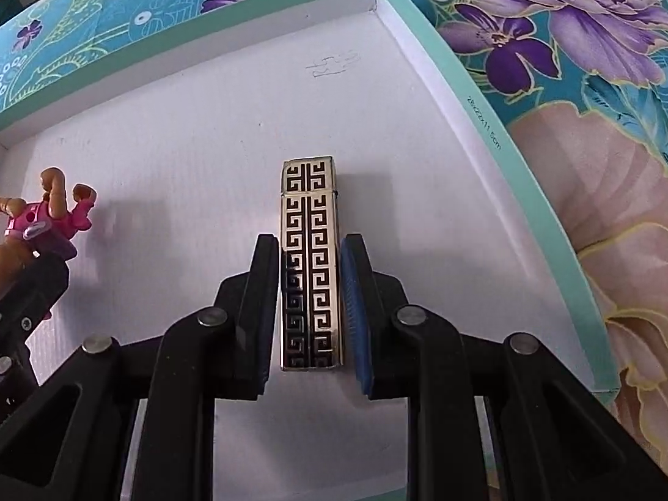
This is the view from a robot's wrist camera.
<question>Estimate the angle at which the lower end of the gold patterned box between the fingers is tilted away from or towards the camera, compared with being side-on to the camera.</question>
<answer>15° towards the camera</answer>
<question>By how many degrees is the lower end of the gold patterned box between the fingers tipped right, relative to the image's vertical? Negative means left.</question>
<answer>1</answer>
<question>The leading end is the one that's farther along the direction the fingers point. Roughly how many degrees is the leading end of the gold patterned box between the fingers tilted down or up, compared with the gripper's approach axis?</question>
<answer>44° up</answer>
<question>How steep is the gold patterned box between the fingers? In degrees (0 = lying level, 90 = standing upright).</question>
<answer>0°</answer>
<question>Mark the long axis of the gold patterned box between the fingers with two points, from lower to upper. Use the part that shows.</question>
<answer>(309, 369) and (307, 157)</answer>
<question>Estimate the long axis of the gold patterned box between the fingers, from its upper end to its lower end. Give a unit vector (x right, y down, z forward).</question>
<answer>(0.04, 0.96, -0.28)</answer>
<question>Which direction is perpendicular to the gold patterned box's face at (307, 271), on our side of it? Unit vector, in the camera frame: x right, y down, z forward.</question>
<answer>(-0.12, -0.27, -0.95)</answer>
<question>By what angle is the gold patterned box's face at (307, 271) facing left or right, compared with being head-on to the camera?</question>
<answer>11° left</answer>
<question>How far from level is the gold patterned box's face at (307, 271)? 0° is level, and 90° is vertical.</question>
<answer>1°</answer>
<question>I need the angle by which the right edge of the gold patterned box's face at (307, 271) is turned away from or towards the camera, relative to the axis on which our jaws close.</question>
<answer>11° towards the camera</answer>
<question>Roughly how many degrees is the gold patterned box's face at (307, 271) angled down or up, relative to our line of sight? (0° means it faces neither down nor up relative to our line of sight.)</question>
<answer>13° up</answer>
